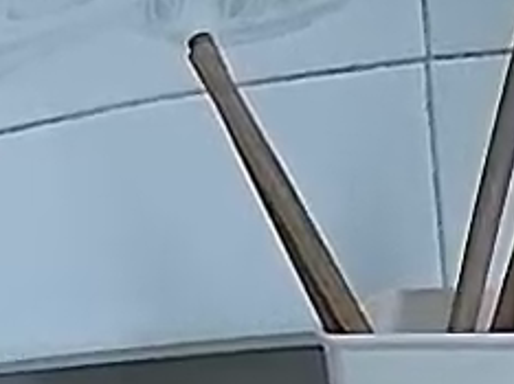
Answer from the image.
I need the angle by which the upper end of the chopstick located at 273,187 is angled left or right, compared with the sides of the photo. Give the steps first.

Ends: upper 194,35; lower 354,340
Result: 28 degrees left

